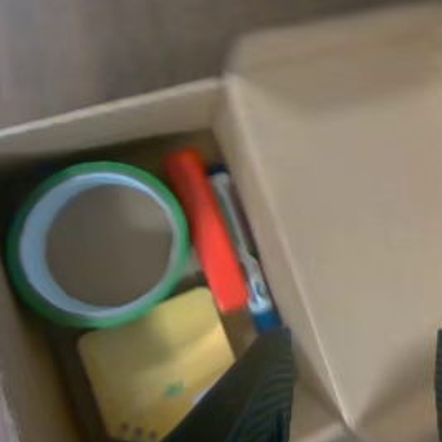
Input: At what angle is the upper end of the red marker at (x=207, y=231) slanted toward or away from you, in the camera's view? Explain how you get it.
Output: Ends: upper (x=177, y=152); lower (x=237, y=310)
Axis, lower to upper (right, down, forward): [-0.35, -0.93, 0.14]
Result: away from me by 8°
